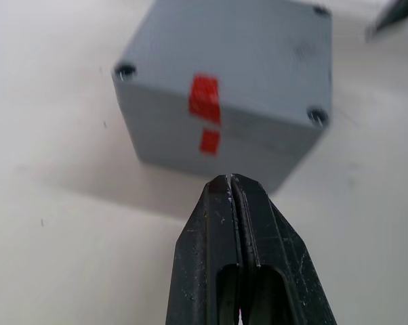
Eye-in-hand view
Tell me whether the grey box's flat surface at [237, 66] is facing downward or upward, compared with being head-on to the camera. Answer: upward
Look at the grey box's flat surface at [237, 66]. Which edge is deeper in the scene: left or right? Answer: the right edge
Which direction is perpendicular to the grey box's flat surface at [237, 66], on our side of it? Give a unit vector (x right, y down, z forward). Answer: (0.08, -0.50, -0.86)
